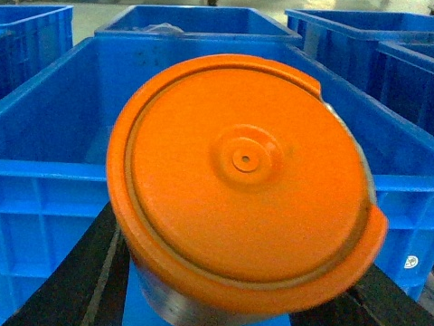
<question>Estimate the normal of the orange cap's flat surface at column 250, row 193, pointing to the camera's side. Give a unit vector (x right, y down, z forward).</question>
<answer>[0.15, -0.14, -0.98]</answer>
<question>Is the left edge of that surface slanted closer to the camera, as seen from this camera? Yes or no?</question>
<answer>Yes</answer>
